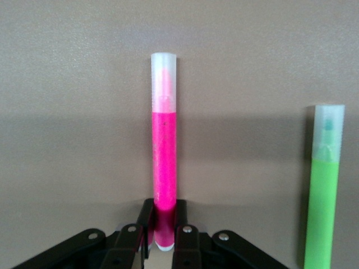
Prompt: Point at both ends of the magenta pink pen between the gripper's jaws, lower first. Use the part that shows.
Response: <165, 250> and <162, 52>

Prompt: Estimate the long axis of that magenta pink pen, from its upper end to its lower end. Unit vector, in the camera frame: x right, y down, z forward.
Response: (0.00, 0.99, 0.16)

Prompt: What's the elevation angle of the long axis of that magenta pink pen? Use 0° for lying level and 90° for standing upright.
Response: 1°.

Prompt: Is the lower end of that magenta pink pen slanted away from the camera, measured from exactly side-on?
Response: Yep.

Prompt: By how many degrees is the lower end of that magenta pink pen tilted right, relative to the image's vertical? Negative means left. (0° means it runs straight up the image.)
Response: 1

